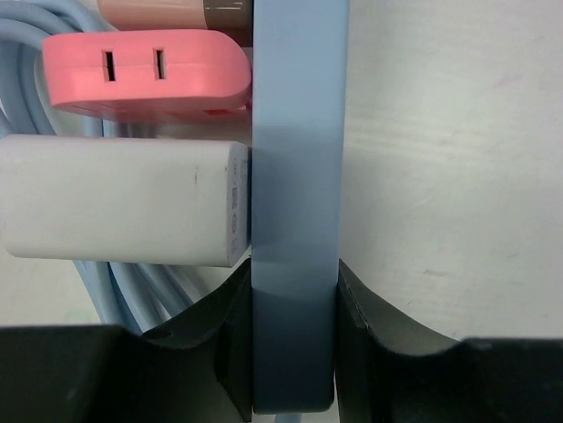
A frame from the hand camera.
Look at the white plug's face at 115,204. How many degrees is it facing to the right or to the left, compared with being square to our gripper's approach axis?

1° right.

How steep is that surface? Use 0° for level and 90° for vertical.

5°.

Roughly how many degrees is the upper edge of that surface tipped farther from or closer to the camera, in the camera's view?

3° closer.

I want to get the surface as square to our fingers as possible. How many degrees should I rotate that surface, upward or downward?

Turn it 45° down.

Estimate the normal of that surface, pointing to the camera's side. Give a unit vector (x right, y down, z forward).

(-0.04, 0.06, -1.00)

